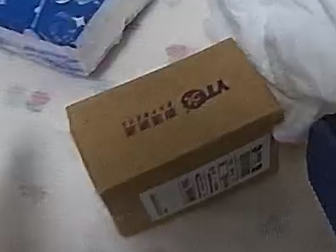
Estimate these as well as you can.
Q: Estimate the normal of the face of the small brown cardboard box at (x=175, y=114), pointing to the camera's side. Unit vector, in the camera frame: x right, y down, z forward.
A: x=-0.10, y=-0.47, z=-0.88
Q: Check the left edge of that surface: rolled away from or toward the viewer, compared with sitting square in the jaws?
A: away from the viewer
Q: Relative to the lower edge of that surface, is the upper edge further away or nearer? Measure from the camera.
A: further away
